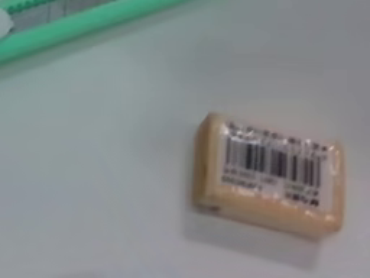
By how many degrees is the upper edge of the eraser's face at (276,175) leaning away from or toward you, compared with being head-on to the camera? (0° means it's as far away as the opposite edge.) Away from me by 19°.
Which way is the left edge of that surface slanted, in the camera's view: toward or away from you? Toward me.
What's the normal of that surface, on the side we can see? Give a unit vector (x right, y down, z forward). [0.26, -0.33, -0.91]
